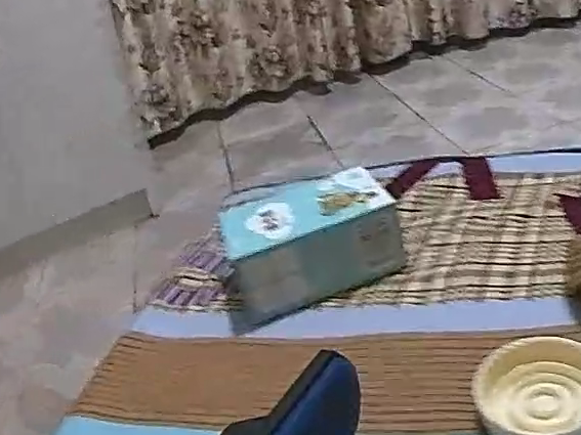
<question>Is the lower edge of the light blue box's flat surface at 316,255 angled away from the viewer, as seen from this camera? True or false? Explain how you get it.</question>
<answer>Normal (right, down, forward): x=0.17, y=0.31, z=-0.94
Result: True</answer>
